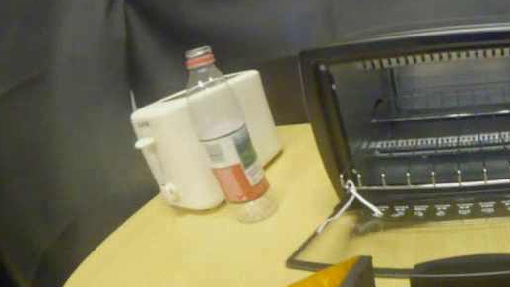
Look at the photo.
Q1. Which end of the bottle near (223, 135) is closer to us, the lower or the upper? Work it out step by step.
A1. Ends: upper (198, 47); lower (262, 219)
Axis, lower to upper (right, down, forward): x=-0.32, y=-0.92, z=-0.24
Result: upper

